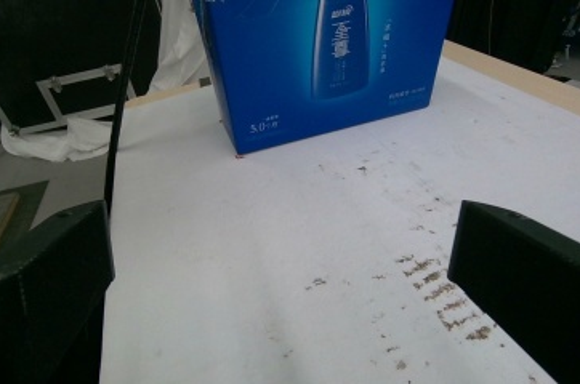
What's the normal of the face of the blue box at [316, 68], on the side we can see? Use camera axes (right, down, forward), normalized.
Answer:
(0.32, 0.61, -0.72)
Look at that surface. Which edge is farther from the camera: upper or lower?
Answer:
lower
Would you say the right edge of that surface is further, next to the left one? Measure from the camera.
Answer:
yes
